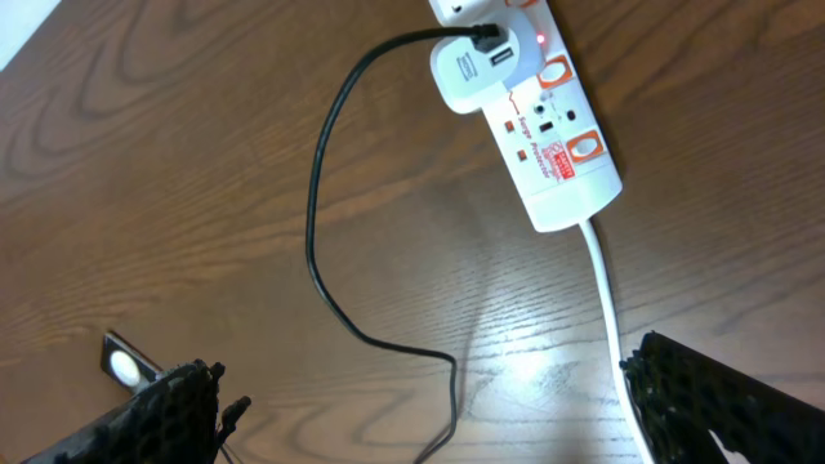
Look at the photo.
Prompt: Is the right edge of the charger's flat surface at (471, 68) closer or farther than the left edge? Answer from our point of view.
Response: Closer

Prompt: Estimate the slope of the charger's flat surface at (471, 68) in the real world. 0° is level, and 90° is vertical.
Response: 7°

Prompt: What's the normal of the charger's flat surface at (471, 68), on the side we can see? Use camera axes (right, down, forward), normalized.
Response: [-0.42, 0.35, -0.84]

